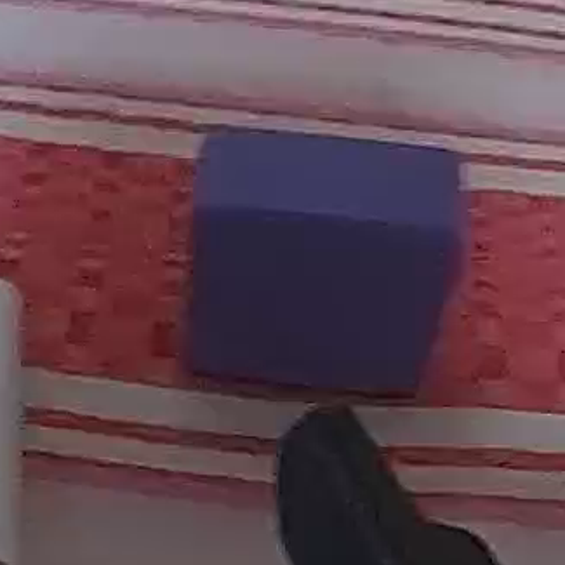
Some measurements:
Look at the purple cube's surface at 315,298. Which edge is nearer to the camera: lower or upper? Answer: upper
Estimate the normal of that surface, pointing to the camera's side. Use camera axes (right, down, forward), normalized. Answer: x=-0.06, y=0.70, z=-0.71
